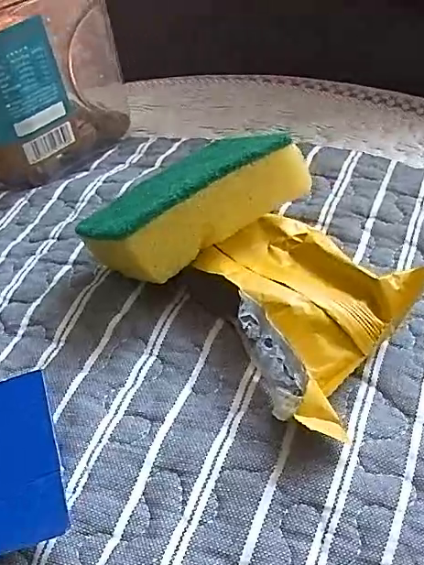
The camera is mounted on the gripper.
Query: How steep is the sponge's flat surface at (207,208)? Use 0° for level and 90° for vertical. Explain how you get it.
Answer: Normal (right, down, forward): (0.47, 0.18, -0.87)
Up: (-0.06, -0.78, -0.62)
Result: 68 degrees.
